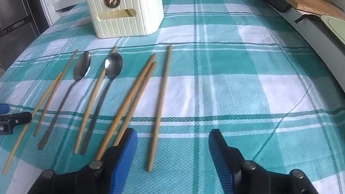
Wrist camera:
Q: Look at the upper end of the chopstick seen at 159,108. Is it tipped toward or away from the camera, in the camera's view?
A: Away from the camera.
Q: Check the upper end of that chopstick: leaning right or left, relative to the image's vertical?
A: Right.
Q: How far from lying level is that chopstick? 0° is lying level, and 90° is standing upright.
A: 0°.
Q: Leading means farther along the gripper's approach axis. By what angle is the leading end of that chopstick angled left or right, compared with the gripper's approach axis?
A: Right by 6°.
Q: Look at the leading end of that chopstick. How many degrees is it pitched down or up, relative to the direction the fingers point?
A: Up by 30°.
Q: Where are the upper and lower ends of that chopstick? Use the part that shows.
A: 170,44 and 149,172
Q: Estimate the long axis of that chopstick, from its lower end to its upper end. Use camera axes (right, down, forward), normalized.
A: [0.08, -0.75, 0.66]
